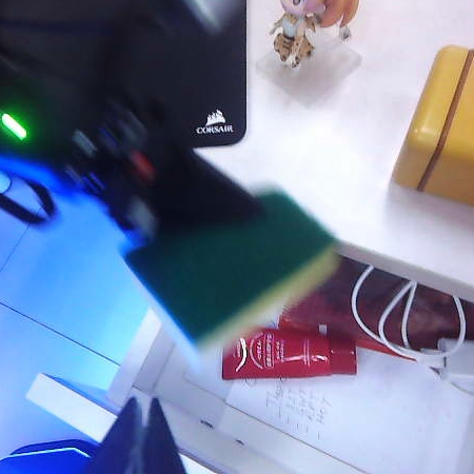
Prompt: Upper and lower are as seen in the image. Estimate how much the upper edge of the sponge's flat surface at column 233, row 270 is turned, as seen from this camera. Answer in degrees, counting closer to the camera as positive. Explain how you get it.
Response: Normal (right, down, forward): (0.15, -0.53, -0.83)
Result: -29

